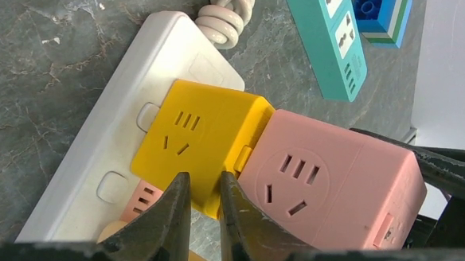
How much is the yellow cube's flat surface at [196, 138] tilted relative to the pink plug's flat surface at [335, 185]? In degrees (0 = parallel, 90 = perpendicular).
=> 5 deg.
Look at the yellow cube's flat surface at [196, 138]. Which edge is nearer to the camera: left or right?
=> Right.
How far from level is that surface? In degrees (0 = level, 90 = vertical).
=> 88 deg.
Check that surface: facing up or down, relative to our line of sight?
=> Up.
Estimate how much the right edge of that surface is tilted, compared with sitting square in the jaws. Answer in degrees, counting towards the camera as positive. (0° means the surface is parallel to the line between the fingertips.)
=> 33
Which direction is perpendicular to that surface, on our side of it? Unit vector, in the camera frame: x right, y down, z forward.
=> (-0.49, -0.39, -0.78)
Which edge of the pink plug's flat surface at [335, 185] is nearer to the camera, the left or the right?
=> Right.
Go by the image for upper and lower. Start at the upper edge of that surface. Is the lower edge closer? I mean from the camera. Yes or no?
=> Yes.
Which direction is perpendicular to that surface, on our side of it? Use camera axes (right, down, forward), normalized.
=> (-0.42, -0.37, -0.83)
